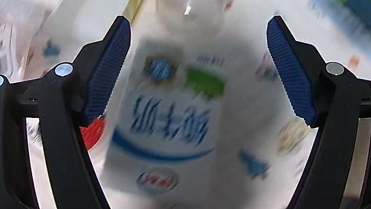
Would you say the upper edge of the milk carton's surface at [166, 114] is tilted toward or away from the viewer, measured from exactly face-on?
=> Away from the viewer.
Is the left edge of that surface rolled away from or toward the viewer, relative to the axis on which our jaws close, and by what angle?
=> Toward the viewer by 13 deg.
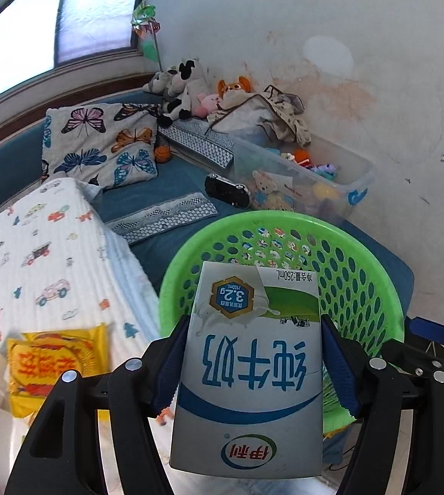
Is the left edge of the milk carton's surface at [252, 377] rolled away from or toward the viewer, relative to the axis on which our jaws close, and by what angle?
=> Toward the viewer by 2 deg.
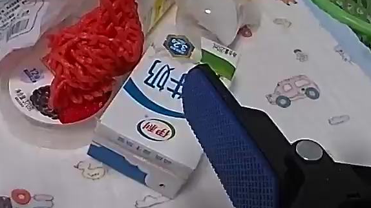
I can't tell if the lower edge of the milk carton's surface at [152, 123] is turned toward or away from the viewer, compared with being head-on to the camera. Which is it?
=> Toward the viewer.
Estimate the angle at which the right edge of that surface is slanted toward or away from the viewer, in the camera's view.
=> Away from the viewer by 17 deg.
